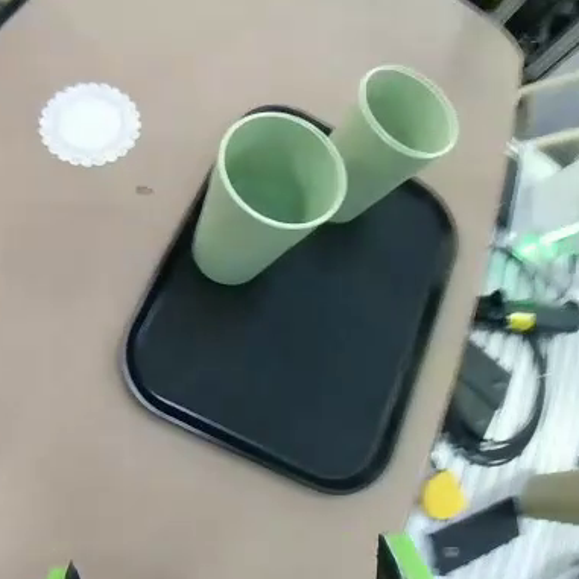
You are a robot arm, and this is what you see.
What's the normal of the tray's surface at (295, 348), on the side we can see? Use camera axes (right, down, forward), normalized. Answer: (0.35, -0.28, -0.89)
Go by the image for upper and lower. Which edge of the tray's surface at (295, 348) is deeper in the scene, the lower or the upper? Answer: The upper edge.
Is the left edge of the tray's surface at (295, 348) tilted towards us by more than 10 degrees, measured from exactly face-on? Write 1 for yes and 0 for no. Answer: 1
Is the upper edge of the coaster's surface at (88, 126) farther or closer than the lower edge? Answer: Farther.
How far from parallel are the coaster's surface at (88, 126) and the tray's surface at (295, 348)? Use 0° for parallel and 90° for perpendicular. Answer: 1 degree.
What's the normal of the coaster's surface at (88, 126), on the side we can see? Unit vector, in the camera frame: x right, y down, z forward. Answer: (0.36, -0.27, -0.89)
